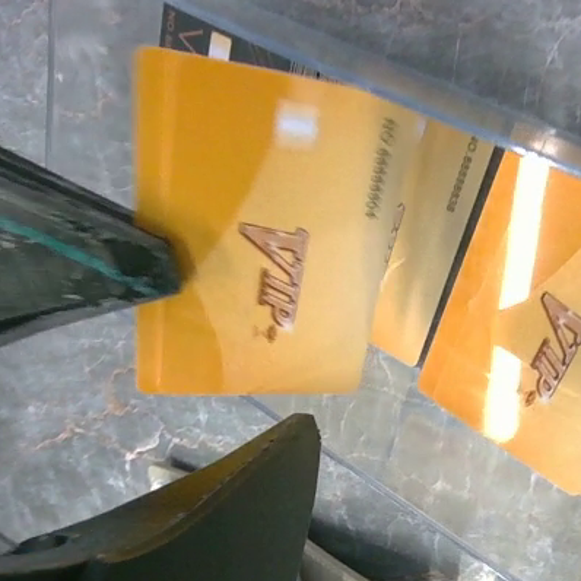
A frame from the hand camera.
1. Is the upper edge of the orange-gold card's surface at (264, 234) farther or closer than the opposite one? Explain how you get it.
Normal (right, down, forward): (0.08, 0.37, -0.93)
Result: closer
